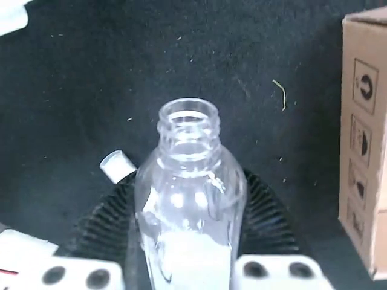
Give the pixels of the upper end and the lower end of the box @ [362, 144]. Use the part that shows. [362, 11] and [359, 276]
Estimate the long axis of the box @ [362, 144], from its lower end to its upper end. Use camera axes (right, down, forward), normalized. [-0.21, -0.90, -0.38]
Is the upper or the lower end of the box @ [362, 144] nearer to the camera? upper
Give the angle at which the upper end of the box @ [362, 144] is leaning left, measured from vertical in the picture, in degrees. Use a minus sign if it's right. -1
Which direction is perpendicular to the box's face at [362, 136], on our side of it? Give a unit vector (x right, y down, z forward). [-0.98, 0.16, 0.15]
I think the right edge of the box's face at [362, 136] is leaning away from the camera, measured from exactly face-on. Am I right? no
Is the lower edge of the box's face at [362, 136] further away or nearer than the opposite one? further away
